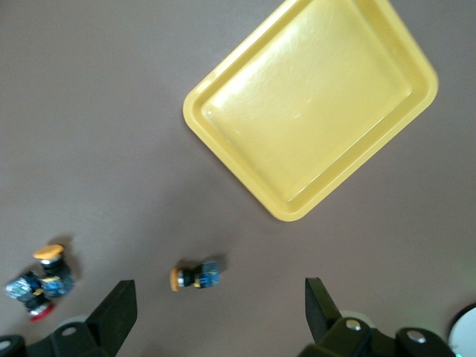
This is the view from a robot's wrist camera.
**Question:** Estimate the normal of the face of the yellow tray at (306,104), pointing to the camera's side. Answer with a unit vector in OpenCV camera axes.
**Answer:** [0.08, 0.23, -0.97]

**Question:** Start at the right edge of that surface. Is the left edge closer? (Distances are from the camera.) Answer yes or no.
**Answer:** yes

